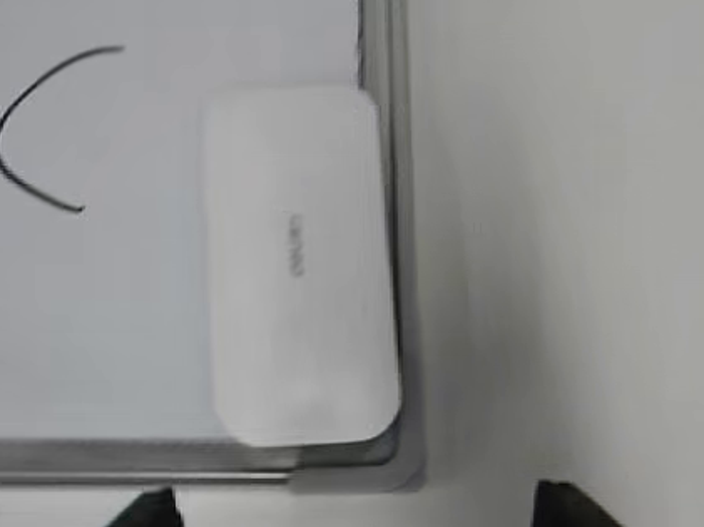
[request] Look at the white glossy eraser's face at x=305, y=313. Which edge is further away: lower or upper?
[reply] upper
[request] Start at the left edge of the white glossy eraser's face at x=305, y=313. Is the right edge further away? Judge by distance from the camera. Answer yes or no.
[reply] no
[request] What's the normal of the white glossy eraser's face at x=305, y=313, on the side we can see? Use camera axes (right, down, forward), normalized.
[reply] (-0.09, -0.33, -0.94)
